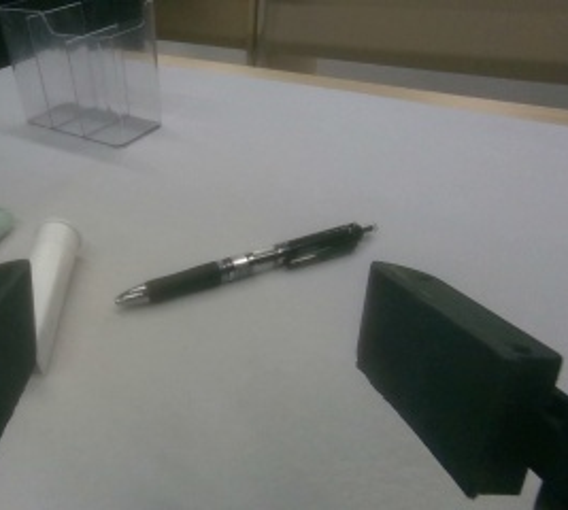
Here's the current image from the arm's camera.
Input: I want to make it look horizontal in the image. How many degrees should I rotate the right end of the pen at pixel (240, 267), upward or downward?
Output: Turn it downward by 15 deg
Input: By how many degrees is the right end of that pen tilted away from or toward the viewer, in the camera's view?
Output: Away from the viewer by 23 deg
